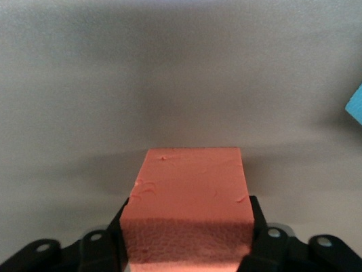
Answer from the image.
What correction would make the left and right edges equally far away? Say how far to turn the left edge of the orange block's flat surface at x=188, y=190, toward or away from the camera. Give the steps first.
Normal (right, down, forward): (-0.05, -0.88, -0.48)
Result: turn it 4 degrees toward the camera

